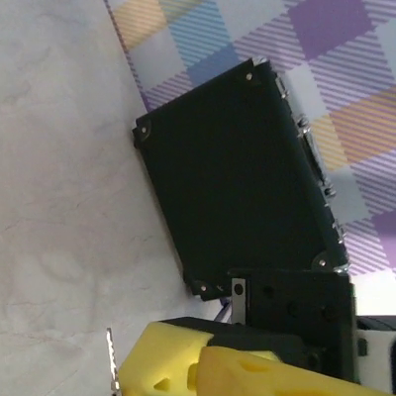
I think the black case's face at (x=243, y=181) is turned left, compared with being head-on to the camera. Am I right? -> Yes.
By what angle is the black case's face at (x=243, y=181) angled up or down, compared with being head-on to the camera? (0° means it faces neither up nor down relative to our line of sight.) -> Down by 7°.
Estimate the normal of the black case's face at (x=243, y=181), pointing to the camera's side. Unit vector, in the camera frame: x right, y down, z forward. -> [-0.34, 0.15, -0.93]
